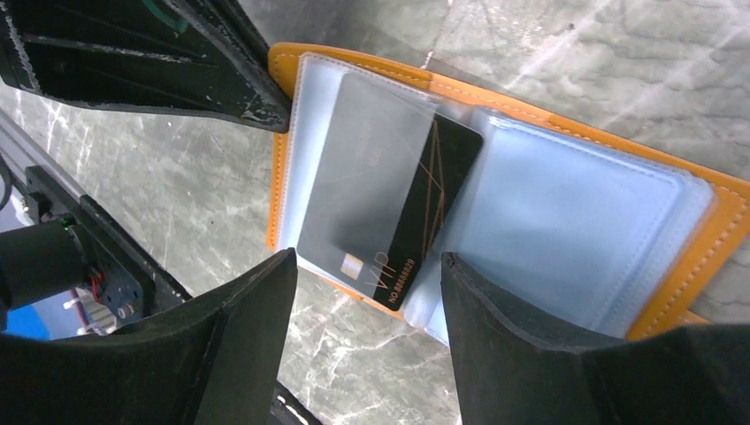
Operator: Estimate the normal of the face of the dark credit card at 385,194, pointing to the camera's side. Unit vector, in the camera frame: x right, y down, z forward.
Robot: [-0.40, 0.40, -0.83]
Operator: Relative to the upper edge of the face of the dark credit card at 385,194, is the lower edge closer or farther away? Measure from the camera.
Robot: farther away
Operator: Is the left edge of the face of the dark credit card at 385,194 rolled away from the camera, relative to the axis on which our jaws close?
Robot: yes
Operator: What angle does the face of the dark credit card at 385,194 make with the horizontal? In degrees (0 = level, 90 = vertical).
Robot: 11°
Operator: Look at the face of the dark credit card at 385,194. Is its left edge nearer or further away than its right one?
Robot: further away
